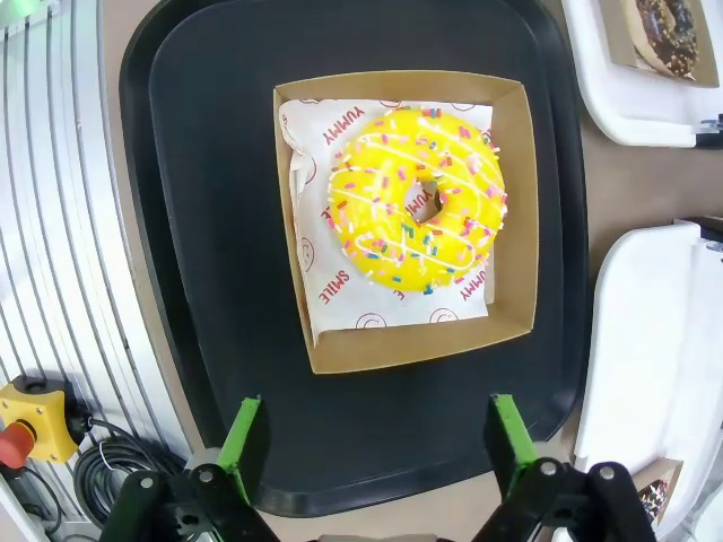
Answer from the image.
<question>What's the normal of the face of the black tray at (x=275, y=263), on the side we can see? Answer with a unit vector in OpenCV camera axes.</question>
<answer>x=0.16, y=0.20, z=-0.97</answer>
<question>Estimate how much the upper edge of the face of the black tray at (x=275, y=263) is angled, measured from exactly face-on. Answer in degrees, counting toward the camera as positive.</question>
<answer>10</answer>
